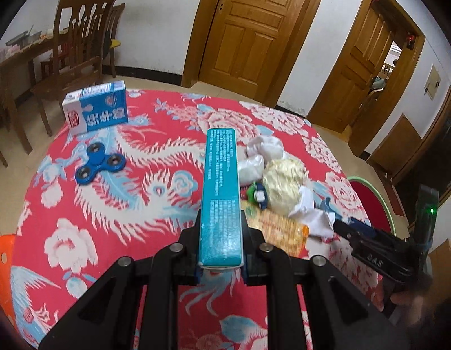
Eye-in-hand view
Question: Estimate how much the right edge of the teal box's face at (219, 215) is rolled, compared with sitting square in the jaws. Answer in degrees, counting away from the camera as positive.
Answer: -2

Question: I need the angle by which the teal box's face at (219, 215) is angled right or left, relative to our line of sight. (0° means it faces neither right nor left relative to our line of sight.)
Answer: Left by 3°

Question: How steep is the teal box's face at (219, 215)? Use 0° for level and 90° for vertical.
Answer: 17°

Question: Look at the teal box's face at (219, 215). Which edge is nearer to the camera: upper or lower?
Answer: The lower edge

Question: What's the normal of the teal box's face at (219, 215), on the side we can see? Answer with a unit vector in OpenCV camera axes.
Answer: (-0.02, -0.56, -0.82)

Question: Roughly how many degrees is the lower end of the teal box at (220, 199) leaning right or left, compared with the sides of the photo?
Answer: Right by 1°

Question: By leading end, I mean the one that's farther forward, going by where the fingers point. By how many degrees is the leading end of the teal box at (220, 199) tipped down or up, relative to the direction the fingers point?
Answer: Up by 38°

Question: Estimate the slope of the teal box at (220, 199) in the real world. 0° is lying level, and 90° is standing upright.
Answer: 5°

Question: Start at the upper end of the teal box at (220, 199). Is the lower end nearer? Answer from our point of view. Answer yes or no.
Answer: Yes

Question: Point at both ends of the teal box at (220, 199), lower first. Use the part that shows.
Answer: (221, 269) and (219, 127)

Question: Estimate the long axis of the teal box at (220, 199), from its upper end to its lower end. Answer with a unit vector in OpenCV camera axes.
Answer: (0.03, 0.82, -0.57)

